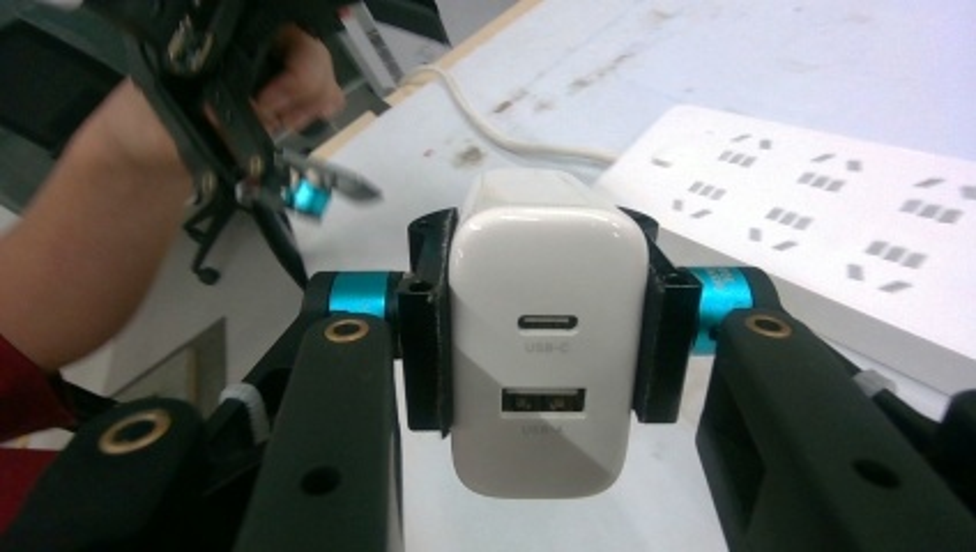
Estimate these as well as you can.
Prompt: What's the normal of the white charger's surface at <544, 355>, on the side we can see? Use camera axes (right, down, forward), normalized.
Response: [-0.03, 0.27, -0.96]

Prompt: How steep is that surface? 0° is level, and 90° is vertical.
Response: 60°

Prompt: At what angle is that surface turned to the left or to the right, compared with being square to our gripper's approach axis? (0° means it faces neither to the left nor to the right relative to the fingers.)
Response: to the left by 2°

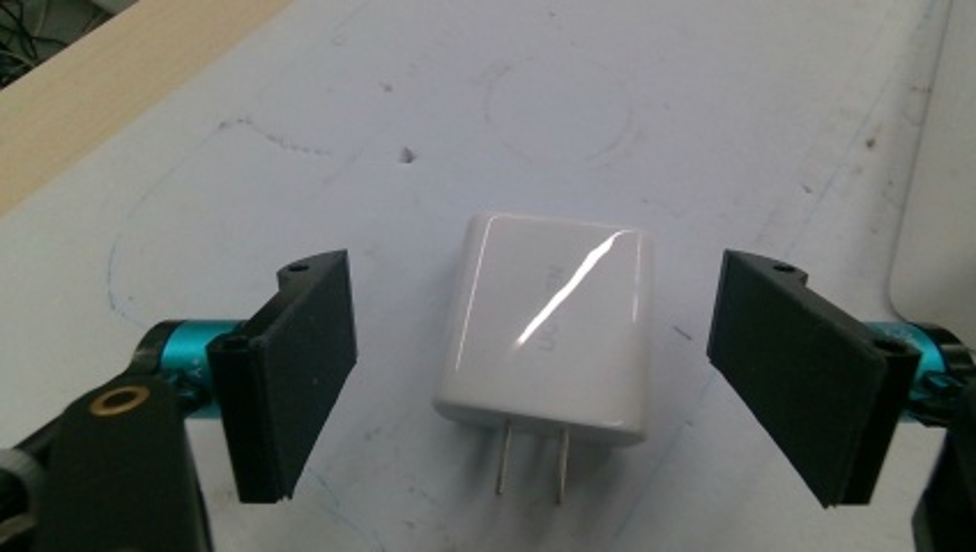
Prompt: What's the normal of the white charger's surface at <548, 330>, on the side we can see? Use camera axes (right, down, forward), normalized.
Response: [-0.03, -0.42, -0.91]

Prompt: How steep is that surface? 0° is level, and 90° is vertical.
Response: 1°

